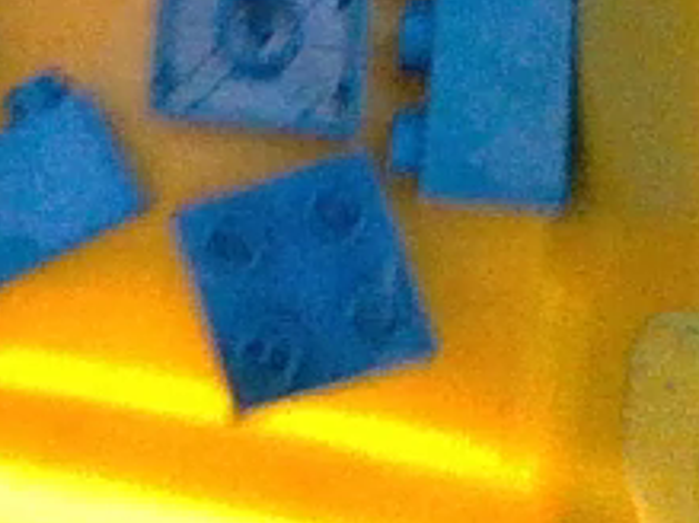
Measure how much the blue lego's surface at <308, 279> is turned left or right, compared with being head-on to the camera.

right by 1 deg

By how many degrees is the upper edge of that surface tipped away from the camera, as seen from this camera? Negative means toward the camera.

-6

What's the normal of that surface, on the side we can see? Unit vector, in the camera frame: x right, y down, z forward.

(0.05, 0.09, -1.00)

